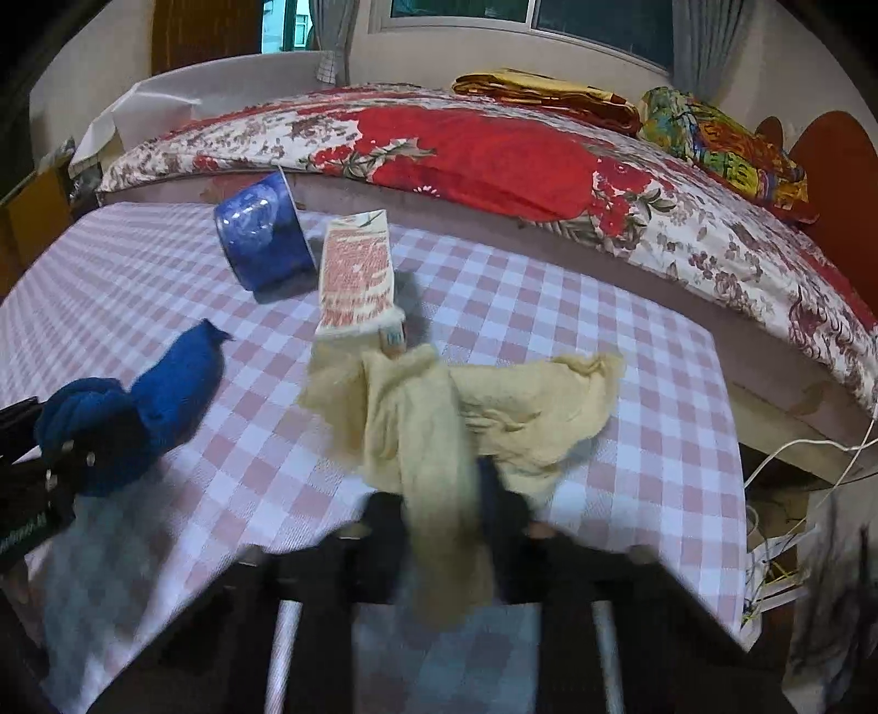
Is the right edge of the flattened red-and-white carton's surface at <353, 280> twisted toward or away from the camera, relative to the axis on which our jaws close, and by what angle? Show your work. Normal (right, down, forward): (0.02, -0.65, -0.76)
Line between the fingertips: (1.00, 0.00, -0.01)
Result: Away from the camera by 1 degree
